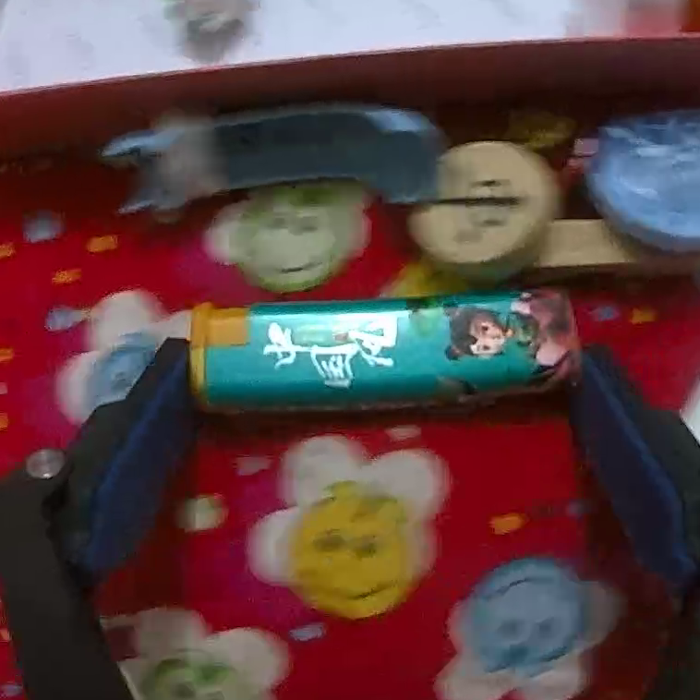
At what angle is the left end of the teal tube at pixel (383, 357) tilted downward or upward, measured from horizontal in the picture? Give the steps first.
Ends: left (188, 366); right (576, 334)
Result: Down by 5°.
